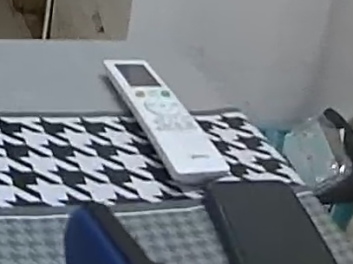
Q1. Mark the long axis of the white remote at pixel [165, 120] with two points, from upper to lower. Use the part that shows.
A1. [113, 54] and [213, 187]

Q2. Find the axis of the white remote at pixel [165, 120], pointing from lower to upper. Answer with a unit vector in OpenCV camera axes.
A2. (-0.43, -0.53, 0.73)

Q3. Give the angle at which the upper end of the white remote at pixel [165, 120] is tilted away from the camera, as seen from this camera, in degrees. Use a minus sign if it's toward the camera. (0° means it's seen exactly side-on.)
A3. 50

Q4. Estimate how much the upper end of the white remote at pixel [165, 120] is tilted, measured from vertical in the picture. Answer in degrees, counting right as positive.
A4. -37

